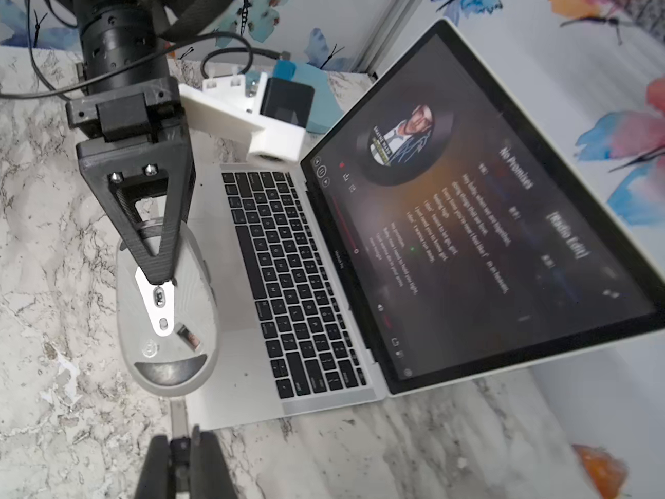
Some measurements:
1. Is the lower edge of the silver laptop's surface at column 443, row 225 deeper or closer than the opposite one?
Closer.
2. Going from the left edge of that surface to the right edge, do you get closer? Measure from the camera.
Yes.
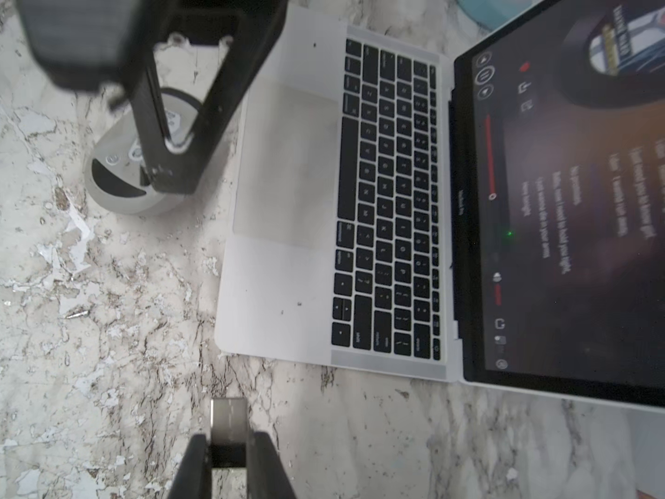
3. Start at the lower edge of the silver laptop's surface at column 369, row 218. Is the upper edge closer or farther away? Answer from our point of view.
Farther away.
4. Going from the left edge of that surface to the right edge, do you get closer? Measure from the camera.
No.
